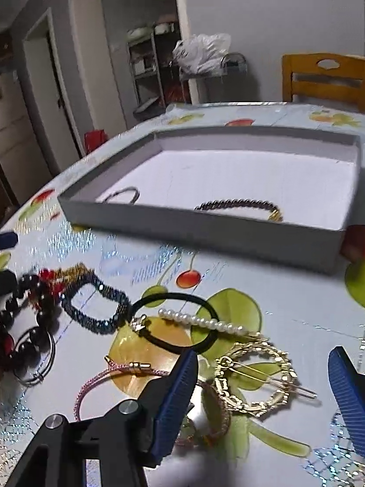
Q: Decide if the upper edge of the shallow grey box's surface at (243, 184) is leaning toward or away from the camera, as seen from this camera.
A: Away from the camera
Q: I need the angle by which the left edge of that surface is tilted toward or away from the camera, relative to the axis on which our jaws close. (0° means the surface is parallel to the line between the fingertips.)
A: 4° away from the camera
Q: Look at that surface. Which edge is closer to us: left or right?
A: The right edge
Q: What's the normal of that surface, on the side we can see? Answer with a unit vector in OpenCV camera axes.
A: [-0.27, -0.75, -0.61]
